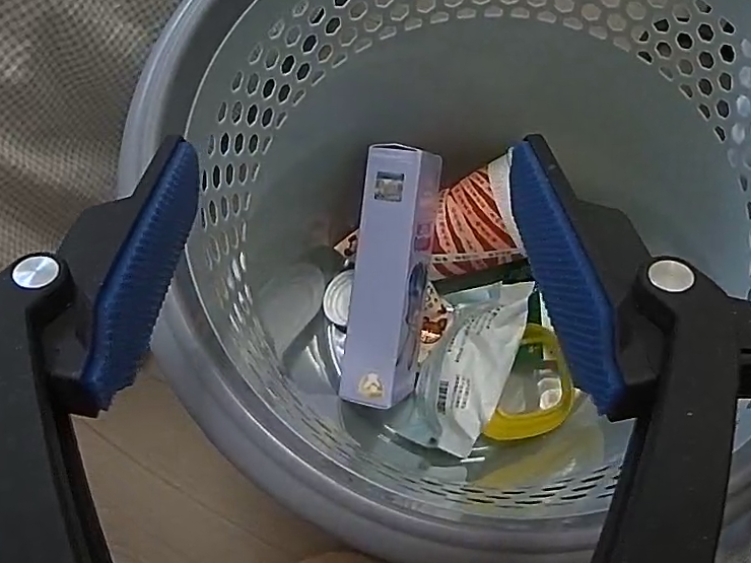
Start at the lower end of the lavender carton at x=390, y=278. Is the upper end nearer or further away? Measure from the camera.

Nearer.

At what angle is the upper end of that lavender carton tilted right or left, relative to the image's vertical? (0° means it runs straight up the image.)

Right by 7 deg.

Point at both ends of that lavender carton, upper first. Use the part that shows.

x=406, y=146 and x=372, y=408

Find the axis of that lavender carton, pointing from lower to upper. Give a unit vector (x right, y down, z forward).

[0.12, -0.98, -0.14]

